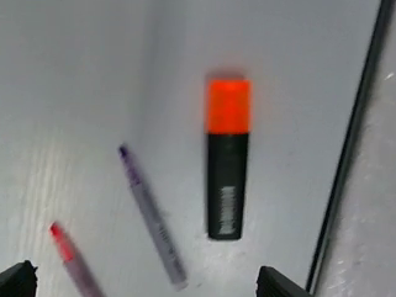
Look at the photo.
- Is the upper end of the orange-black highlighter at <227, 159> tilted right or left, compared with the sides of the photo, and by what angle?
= 2 deg right.
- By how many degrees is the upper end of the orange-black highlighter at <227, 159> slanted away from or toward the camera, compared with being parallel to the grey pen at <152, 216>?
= 1 deg away.
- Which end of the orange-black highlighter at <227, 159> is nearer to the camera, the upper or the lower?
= Upper.
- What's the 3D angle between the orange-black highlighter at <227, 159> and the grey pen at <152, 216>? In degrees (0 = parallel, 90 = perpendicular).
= 23 deg.
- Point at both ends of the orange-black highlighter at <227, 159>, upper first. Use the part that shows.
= <230, 75> and <224, 240>
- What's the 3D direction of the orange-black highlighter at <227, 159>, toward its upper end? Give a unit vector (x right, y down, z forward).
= [0.02, -0.99, -0.12]
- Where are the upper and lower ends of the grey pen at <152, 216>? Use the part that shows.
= <121, 145> and <183, 288>
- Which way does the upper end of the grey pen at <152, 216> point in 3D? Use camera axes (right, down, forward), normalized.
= [-0.37, -0.92, -0.12]
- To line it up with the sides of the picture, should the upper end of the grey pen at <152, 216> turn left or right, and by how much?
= Turn it 23 deg right.
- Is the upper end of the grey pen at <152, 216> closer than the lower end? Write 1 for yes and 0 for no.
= 1
